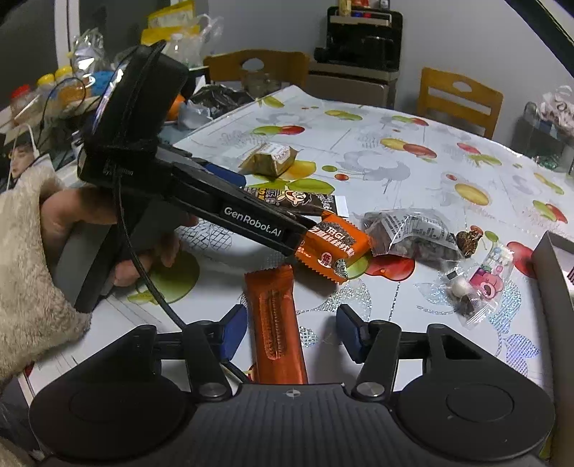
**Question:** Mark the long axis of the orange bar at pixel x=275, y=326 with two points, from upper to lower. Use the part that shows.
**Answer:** x=269, y=265 and x=281, y=386

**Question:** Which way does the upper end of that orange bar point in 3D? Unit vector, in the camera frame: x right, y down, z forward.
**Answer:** [-0.10, -0.72, 0.69]

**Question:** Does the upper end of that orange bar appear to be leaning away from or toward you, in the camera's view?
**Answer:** Away from me

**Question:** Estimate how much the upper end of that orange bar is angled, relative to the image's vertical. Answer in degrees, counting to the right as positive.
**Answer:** -5

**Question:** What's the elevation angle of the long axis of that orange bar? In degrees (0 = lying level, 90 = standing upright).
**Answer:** 7°

